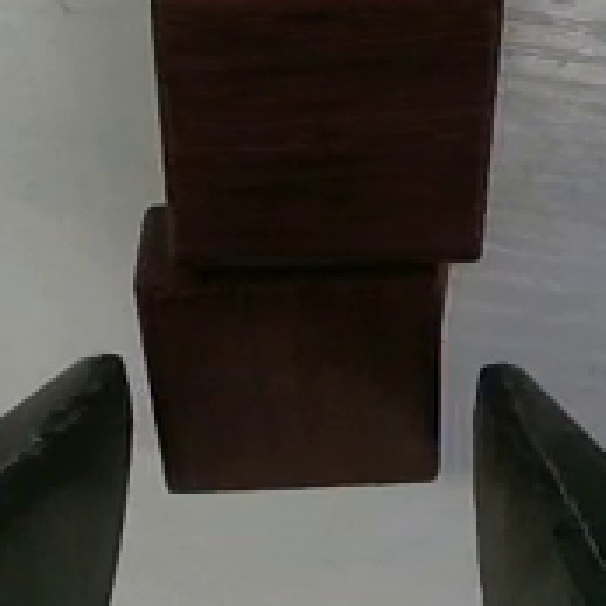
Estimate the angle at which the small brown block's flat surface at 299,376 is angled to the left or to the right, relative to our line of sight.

2° left

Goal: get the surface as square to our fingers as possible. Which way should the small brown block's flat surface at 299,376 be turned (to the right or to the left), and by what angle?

turn it 1° left

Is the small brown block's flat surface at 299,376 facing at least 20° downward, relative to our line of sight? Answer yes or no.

yes

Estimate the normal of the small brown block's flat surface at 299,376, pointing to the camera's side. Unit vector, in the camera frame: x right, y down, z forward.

x=-0.02, y=0.63, z=-0.77

